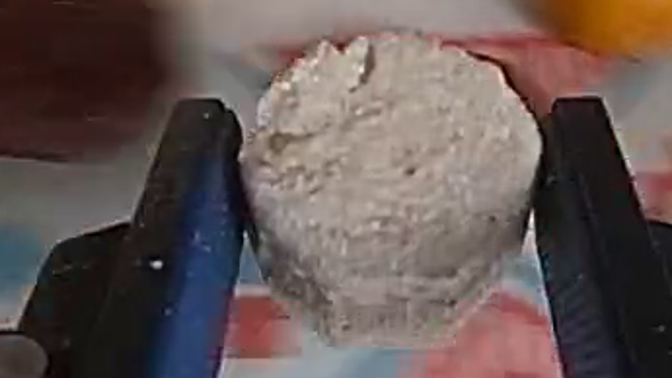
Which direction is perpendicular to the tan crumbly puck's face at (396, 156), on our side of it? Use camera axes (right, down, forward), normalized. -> [0.05, -0.36, -0.93]
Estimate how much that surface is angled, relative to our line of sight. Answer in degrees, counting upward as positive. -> 23
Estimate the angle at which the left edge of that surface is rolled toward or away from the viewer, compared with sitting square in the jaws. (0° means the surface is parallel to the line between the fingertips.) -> Toward by 4 degrees.
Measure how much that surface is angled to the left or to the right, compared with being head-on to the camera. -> Right by 6 degrees.
